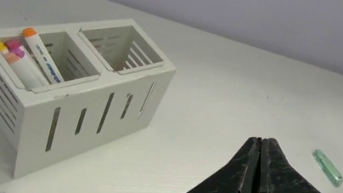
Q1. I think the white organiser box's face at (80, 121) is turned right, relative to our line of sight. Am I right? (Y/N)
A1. Y

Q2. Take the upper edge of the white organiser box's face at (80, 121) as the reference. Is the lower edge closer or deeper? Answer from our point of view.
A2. Deeper.

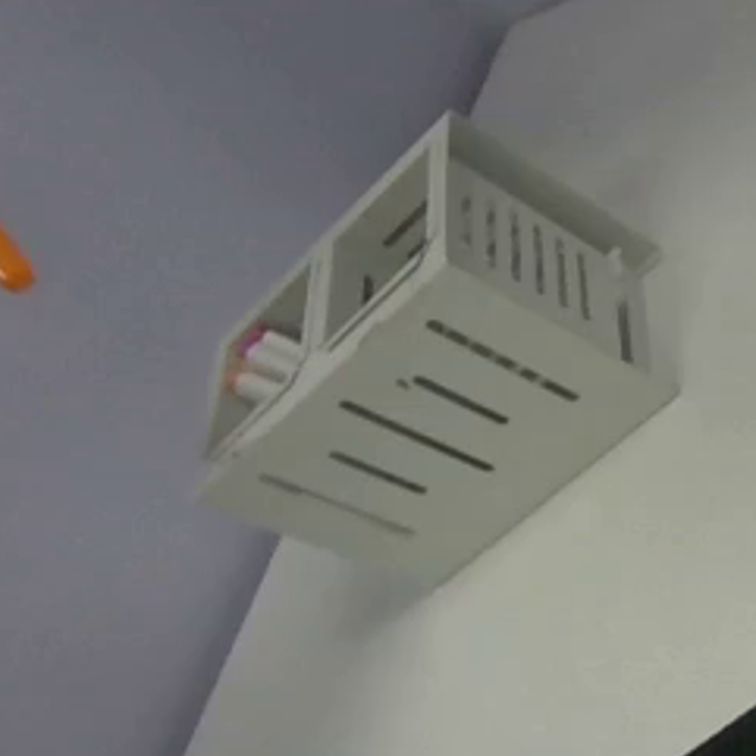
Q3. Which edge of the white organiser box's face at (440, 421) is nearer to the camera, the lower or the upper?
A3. Upper.

